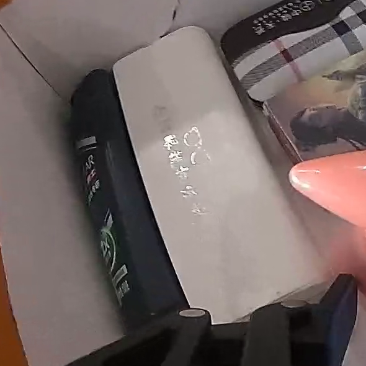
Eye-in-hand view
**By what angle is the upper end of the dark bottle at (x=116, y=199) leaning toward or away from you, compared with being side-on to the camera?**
away from me by 34°

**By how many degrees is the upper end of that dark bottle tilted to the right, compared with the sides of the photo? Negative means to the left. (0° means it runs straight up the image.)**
-16

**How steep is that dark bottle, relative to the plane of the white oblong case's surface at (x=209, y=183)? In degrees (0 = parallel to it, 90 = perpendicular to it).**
0°

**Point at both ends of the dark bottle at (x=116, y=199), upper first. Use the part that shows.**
(x=86, y=72) and (x=159, y=321)

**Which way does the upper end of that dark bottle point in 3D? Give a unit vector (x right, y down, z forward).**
(-0.32, -0.80, 0.50)

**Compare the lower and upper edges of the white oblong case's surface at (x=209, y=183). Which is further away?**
the upper edge

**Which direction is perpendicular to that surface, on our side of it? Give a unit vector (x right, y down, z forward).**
(-0.28, -0.42, -0.86)

